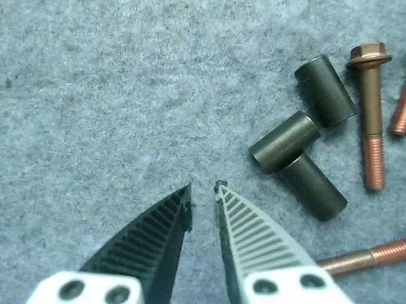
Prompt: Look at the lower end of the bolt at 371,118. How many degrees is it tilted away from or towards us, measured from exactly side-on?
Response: 1 degree away

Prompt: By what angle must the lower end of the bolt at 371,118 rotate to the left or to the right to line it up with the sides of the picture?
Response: Turn it 4 degrees left

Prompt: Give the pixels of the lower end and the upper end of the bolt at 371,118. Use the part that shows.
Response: 376,191 and 366,43

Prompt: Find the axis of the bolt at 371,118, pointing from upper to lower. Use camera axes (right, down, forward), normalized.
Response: (0.11, 0.99, 0.07)

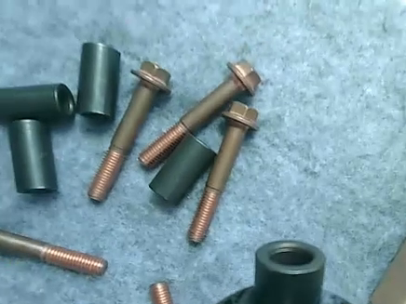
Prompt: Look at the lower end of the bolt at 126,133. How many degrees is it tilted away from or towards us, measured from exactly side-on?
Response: 5 degrees away

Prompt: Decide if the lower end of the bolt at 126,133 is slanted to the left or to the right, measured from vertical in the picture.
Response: Left

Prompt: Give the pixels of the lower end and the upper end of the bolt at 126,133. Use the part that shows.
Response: 94,200 and 159,65

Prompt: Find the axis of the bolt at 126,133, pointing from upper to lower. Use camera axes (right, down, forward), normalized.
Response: (-0.45, 0.89, 0.04)

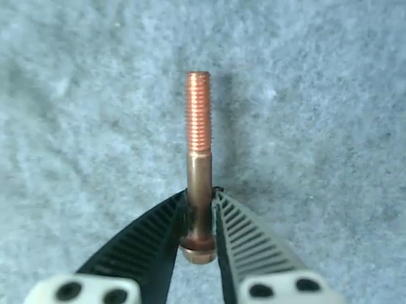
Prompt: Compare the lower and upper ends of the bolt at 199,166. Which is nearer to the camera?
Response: Upper

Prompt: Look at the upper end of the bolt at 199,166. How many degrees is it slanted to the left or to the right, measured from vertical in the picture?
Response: 1 degree left

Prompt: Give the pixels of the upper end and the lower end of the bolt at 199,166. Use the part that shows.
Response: 197,71 and 200,263

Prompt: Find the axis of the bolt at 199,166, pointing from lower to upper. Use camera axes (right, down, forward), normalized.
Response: (-0.01, -0.95, -0.32)

